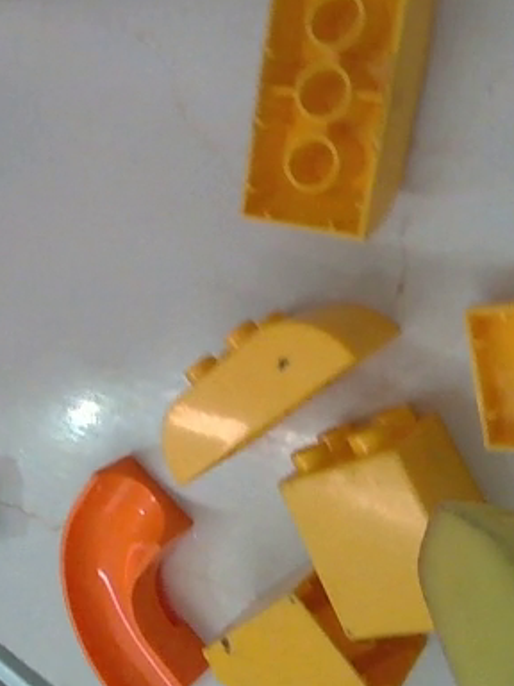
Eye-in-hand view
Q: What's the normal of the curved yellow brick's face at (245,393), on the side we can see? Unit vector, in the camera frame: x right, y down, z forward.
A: x=-0.44, y=0.20, z=-0.87
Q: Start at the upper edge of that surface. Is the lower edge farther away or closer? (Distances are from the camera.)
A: farther away
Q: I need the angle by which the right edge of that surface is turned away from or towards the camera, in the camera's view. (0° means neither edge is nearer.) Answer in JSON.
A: {"direction": "towards", "degrees": 28}
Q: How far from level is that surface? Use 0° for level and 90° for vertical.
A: 1°
